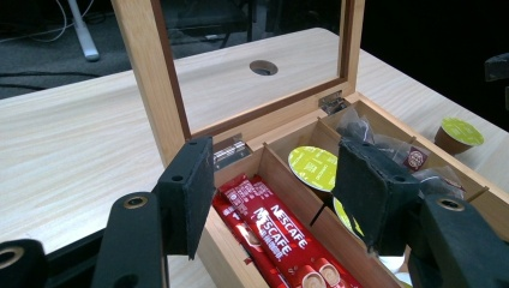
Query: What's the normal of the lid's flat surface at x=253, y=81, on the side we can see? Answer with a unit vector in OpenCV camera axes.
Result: (0.60, 0.21, -0.77)
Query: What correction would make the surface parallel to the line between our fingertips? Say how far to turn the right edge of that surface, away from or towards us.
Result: turn it 37° towards us
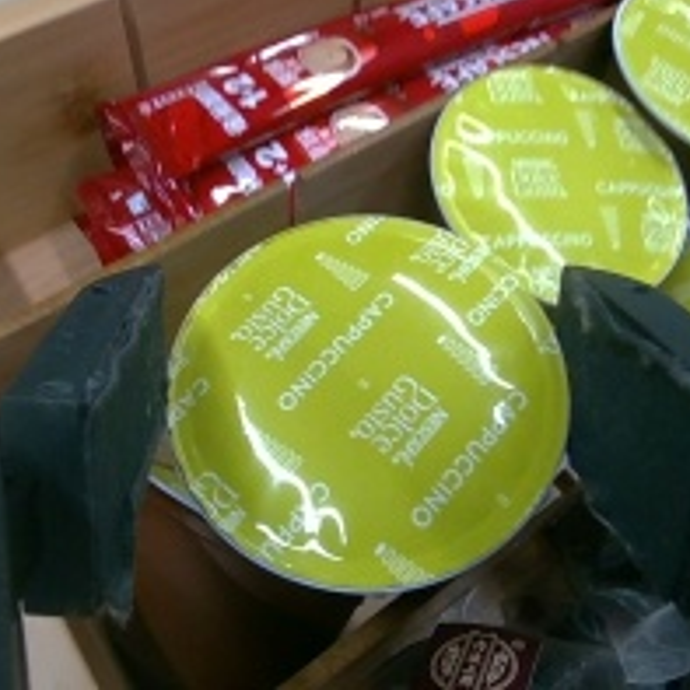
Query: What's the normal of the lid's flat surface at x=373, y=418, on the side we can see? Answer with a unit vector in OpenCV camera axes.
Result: (-0.02, -0.30, -0.95)
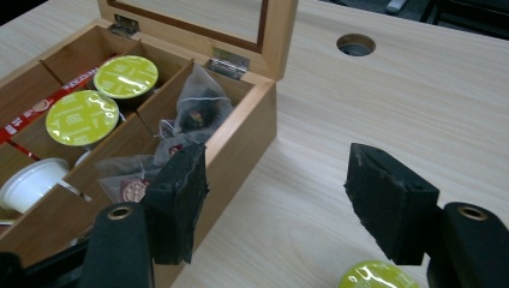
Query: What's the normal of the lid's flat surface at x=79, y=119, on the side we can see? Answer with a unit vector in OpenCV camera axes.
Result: (0.14, -0.45, -0.88)
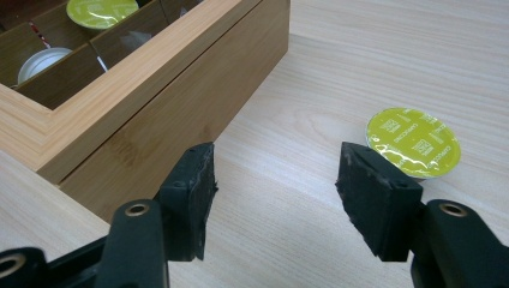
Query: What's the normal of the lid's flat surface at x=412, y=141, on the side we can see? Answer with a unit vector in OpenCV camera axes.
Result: (-0.06, -0.63, -0.78)
